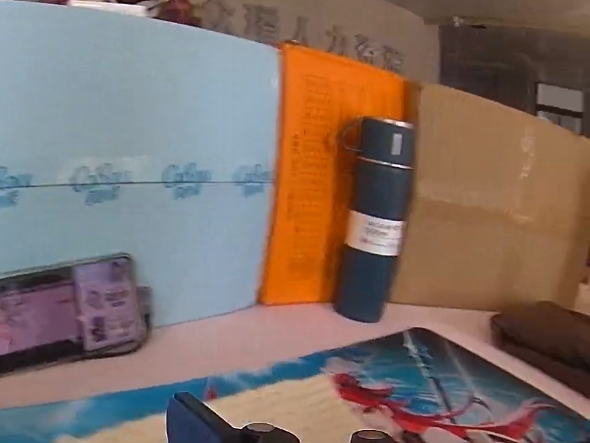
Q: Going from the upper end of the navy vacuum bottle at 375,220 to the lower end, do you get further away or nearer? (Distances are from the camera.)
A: Further away
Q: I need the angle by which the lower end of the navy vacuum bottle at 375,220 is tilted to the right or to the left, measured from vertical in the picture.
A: 7° left
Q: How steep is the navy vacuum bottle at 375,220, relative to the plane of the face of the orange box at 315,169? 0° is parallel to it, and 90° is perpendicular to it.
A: 1°
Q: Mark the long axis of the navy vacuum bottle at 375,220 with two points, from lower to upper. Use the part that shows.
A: 358,321 and 384,118
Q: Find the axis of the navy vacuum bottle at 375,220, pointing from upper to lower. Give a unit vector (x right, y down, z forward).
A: (-0.12, 0.98, 0.18)
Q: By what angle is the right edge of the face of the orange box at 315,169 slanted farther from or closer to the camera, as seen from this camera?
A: 39° farther
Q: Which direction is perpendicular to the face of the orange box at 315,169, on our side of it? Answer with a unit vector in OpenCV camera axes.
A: (0.58, 0.20, -0.79)
